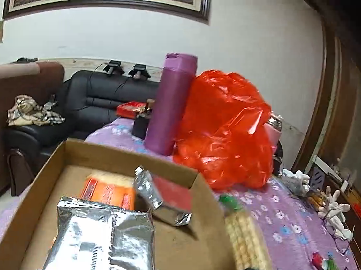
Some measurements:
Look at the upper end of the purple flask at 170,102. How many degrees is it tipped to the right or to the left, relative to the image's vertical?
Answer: 15 deg right.
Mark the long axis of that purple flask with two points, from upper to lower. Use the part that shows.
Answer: 182,51 and 155,152
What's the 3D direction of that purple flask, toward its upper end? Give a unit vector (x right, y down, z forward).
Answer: x=0.33, y=-0.94, z=-0.08
